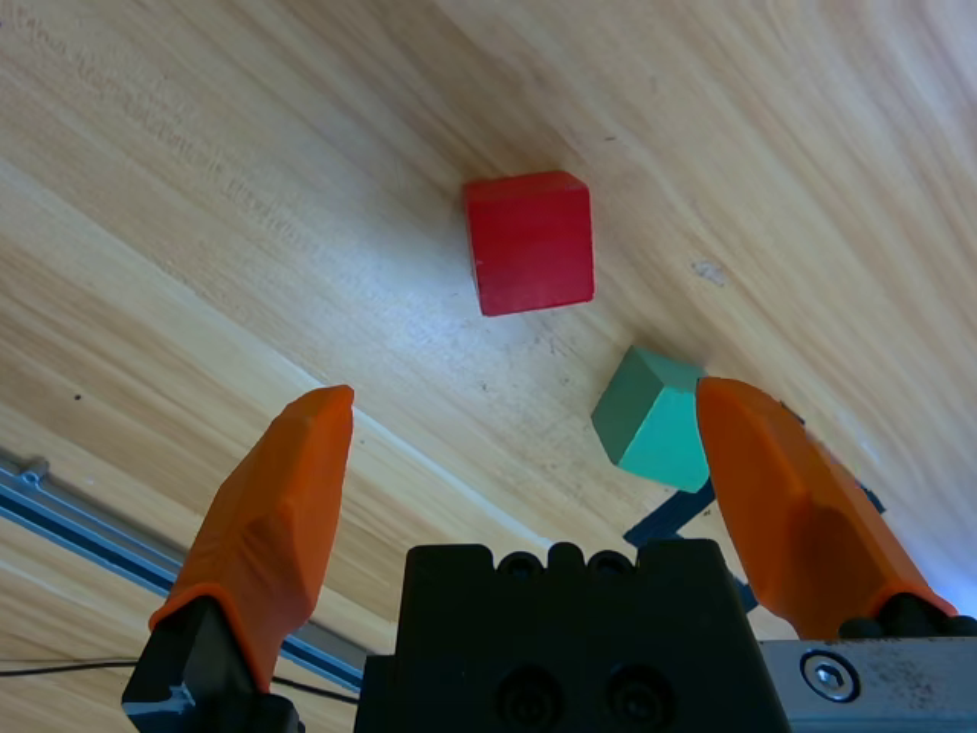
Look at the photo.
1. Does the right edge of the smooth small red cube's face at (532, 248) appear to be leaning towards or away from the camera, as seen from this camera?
away from the camera
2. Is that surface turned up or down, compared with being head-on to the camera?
down
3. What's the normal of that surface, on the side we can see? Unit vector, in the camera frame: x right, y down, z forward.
x=0.11, y=0.43, z=-0.89
